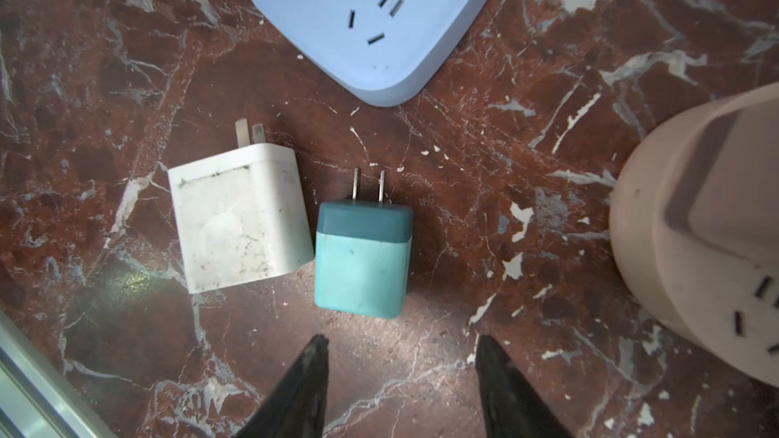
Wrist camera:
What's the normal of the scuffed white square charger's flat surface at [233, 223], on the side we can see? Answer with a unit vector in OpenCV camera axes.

x=-0.19, y=0.10, z=-0.98

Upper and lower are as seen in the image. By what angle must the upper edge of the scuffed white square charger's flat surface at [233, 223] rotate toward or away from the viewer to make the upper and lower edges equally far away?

turn it 7° away from the viewer

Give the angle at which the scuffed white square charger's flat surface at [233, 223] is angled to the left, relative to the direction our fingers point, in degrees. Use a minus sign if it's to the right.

11

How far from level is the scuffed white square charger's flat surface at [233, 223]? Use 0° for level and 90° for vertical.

0°

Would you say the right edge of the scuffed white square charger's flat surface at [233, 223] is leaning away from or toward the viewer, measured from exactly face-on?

toward

